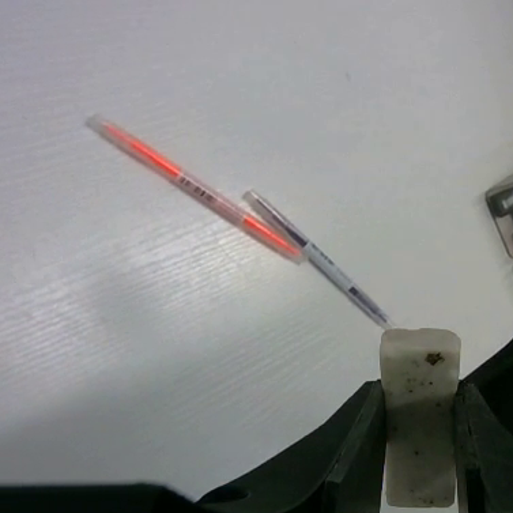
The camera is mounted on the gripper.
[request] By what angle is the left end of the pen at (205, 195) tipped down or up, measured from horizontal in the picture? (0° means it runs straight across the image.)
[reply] 34° up
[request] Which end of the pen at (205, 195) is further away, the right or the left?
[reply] Right
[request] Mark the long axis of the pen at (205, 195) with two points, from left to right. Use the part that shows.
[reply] (89, 117) and (302, 259)
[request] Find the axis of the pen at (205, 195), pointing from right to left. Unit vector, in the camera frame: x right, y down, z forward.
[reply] x=-0.81, y=-0.53, z=-0.26
